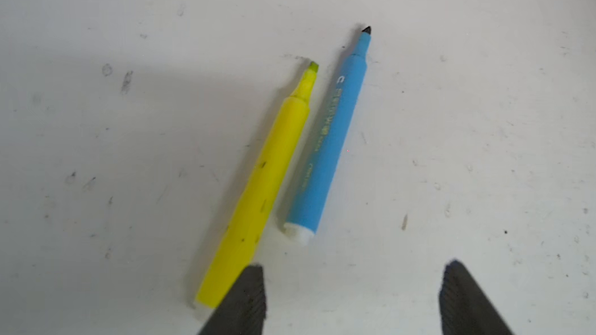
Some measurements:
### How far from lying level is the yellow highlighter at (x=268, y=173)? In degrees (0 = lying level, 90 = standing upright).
0°

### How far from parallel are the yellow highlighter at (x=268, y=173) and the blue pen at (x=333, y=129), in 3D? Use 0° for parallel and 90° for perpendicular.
2°

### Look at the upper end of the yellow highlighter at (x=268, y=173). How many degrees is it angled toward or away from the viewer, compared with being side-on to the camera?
Away by 15°

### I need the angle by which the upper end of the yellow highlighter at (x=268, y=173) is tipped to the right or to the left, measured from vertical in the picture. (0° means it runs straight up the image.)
Right by 23°

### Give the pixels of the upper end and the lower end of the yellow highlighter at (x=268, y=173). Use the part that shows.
(x=314, y=62) and (x=211, y=308)

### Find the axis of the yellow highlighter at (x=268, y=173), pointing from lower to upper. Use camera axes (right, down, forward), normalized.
(0.36, -0.89, 0.27)

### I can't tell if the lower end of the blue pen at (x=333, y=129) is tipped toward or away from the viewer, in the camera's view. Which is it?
Toward

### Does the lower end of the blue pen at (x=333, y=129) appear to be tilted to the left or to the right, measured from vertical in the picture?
Left

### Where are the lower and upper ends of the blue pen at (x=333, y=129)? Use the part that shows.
(x=296, y=242) and (x=367, y=25)

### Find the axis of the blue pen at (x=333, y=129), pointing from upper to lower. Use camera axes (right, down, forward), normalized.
(-0.34, 0.91, -0.25)

